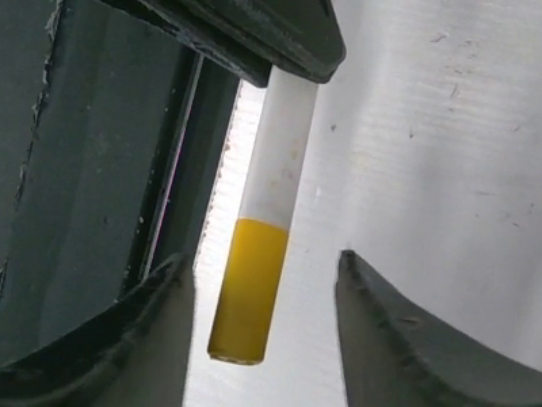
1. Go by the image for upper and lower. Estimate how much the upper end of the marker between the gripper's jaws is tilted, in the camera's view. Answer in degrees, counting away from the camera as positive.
20
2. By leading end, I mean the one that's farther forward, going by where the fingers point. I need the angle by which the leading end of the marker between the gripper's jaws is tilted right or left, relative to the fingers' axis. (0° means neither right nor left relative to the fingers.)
13° right
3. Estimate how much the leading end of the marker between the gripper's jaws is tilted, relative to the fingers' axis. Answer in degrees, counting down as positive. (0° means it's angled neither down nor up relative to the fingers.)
-18
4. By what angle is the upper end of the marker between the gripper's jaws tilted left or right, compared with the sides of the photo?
13° right
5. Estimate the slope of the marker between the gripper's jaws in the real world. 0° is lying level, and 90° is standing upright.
27°
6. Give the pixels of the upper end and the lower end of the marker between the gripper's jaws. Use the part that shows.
[297, 73] and [231, 362]
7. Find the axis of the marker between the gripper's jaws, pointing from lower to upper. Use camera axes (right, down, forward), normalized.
(0.21, -0.91, 0.35)
